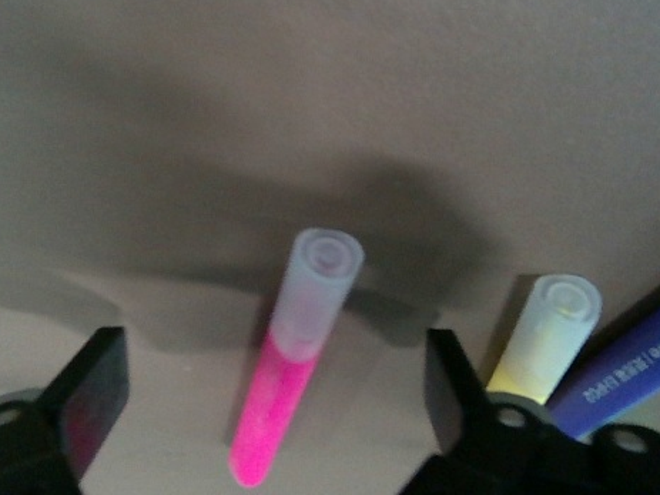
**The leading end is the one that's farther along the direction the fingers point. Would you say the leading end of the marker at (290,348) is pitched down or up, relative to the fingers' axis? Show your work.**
Ends: lower (238,484); upper (335,229)
Axis, upper to lower (right, down, forward): x=-0.26, y=0.66, z=0.71
Fingers: x=-0.03, y=-0.24, z=0.97
Result: Down

